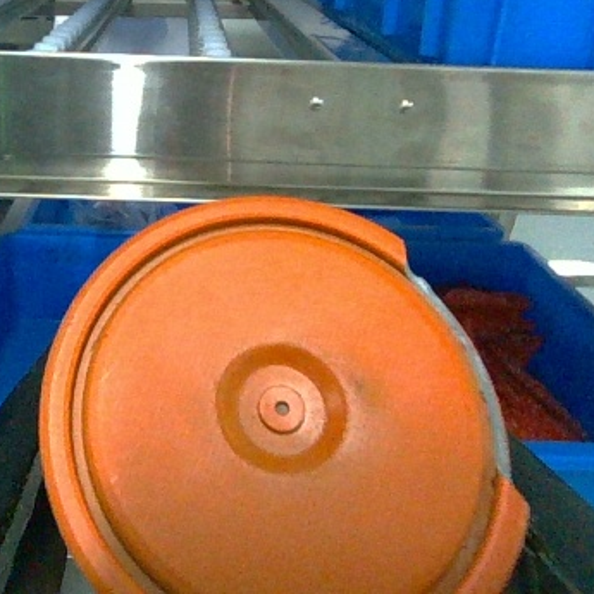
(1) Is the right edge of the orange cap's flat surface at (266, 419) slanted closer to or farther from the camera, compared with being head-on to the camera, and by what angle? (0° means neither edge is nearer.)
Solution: 8° farther
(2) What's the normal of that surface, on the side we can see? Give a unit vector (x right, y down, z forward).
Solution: [0.18, -0.10, -0.98]
